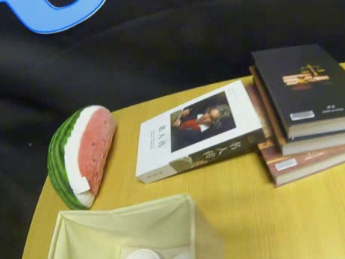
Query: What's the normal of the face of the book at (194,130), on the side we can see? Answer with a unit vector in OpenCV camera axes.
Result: [-0.52, -0.60, -0.61]
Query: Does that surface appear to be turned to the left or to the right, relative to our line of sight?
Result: Left
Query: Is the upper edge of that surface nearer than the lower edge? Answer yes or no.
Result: No
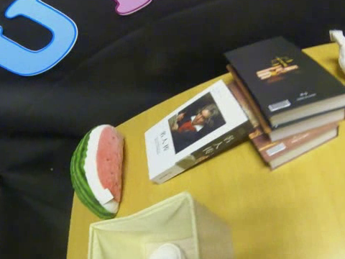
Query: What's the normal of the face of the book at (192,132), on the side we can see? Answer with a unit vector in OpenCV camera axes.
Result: [-0.65, -0.47, -0.60]
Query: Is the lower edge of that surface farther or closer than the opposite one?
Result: Closer
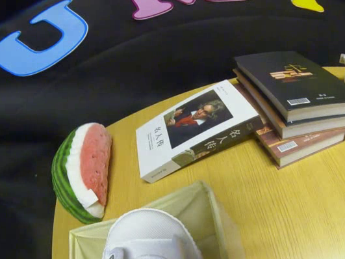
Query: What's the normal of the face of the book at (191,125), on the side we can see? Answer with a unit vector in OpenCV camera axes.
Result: [-0.55, -0.57, -0.61]
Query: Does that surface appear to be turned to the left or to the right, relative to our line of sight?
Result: Left
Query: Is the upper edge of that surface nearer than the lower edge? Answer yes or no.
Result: No
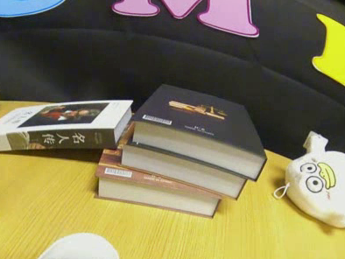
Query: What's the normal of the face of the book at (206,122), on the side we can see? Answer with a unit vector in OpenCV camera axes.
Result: [0.22, -0.90, -0.38]
